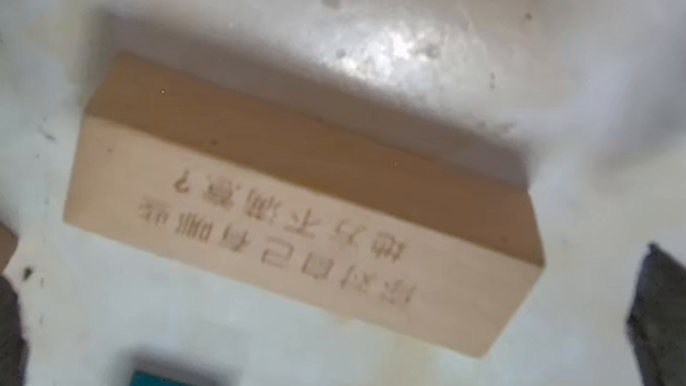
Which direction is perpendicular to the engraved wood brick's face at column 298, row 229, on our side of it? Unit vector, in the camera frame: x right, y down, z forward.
[-0.08, 0.72, -0.69]
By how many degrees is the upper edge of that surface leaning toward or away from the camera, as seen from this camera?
Toward by 49°
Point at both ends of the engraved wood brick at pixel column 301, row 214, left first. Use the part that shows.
column 76, row 133 and column 538, row 299
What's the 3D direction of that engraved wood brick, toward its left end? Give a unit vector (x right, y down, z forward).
[-0.94, -0.30, -0.18]
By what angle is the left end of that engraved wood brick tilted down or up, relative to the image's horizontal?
Up by 20°
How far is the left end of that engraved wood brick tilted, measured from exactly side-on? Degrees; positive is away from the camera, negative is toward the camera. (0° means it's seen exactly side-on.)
-8
